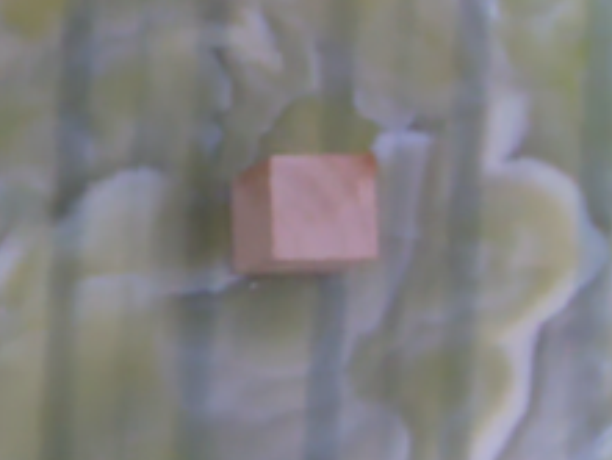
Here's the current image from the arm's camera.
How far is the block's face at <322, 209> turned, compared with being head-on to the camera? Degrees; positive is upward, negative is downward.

9

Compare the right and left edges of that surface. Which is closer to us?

left

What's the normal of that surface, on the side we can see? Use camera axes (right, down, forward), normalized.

[0.37, -0.13, -0.92]

